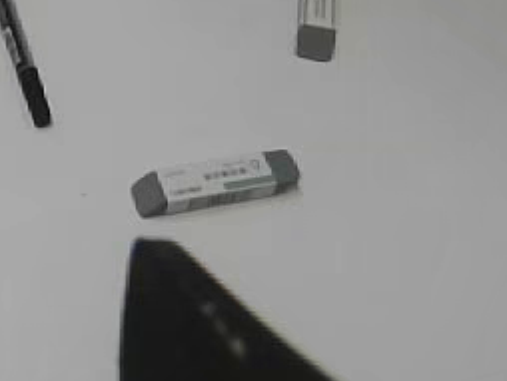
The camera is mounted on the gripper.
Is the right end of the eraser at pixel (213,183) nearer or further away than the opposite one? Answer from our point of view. Further away.
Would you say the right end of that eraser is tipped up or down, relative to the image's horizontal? Up.
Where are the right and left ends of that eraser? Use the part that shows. (298,170) and (133,196)
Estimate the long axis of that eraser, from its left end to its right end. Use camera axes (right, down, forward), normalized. [0.92, -0.18, 0.35]
